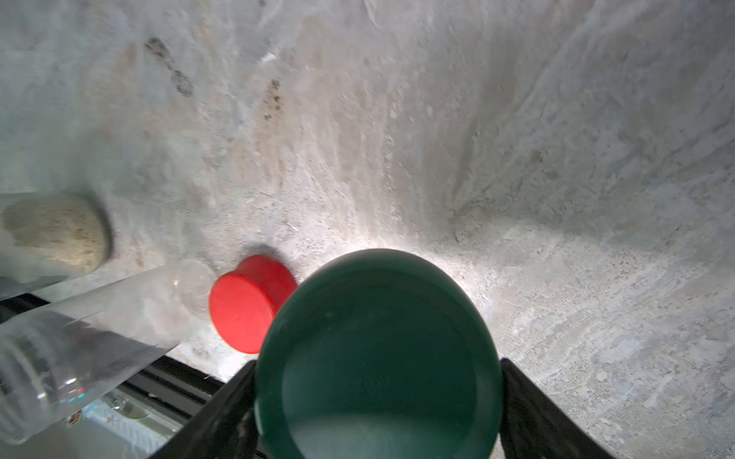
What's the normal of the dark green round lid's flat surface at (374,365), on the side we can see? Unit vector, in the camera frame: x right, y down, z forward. x=-0.07, y=0.02, z=-1.00
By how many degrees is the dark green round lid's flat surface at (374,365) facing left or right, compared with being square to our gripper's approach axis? 3° left.
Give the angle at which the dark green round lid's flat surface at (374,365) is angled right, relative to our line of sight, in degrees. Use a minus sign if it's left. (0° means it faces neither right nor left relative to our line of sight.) -3
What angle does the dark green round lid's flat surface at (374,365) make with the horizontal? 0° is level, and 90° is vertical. 17°.
